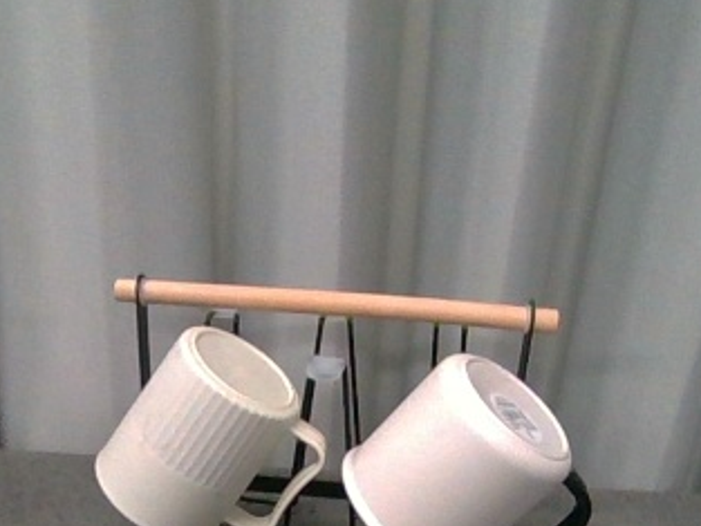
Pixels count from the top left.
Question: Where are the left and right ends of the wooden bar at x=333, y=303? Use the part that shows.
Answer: x=113, y=288 and x=559, y=319

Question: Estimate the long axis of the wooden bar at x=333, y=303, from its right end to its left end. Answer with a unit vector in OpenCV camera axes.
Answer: [-1.00, -0.07, 0.06]

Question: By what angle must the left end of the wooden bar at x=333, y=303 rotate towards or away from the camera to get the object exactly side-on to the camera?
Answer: turn it 5° towards the camera

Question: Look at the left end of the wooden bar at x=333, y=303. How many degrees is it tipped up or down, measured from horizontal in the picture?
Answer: 4° up

